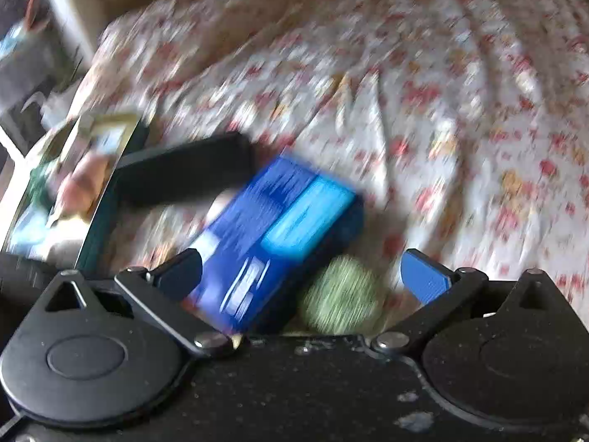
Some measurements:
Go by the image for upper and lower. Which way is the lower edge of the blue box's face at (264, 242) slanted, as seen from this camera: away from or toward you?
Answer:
toward
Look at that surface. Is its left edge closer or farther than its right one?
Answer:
farther
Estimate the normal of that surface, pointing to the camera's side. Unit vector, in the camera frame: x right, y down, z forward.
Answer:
[-0.16, -0.51, -0.85]
